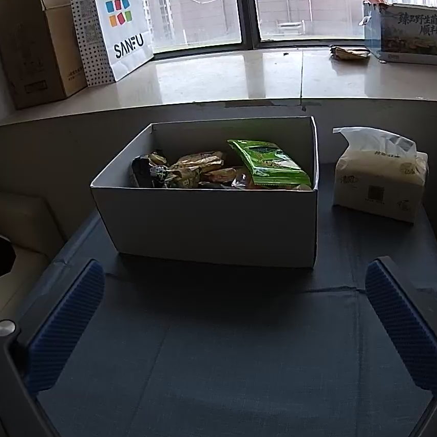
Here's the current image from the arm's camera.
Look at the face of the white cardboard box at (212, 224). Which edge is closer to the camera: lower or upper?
Upper
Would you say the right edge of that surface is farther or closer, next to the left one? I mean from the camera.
Closer
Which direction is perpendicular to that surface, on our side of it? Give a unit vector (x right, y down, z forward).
x=-0.23, y=0.64, z=-0.73
